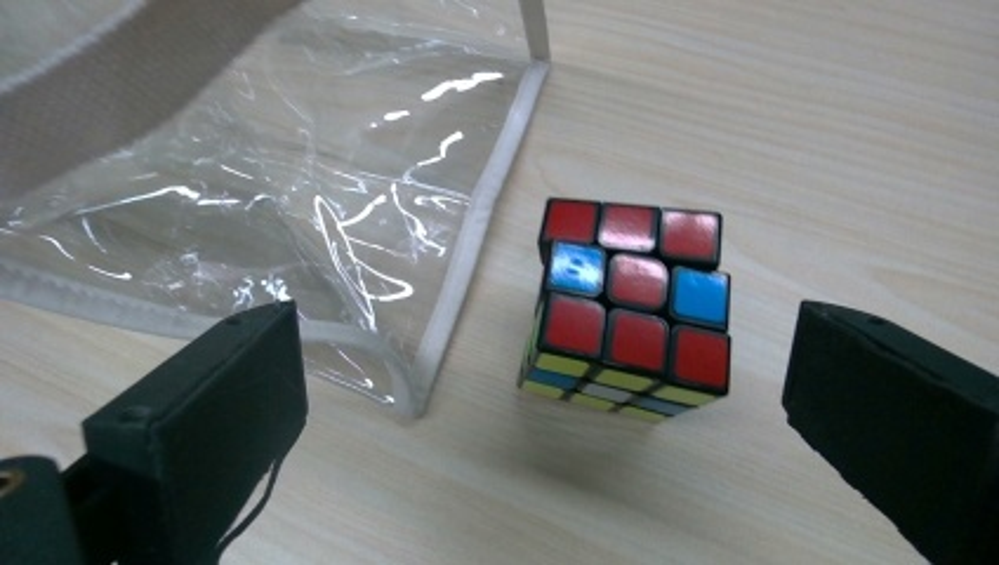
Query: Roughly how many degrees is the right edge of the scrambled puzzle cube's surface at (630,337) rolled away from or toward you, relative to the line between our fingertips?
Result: Away from me by 2°
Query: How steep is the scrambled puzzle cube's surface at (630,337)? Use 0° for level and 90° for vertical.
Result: 5°
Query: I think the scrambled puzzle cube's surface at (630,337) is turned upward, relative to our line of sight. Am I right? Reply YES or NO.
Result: YES
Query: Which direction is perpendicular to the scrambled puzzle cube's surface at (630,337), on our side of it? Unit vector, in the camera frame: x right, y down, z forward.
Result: x=0.04, y=-0.38, z=-0.92
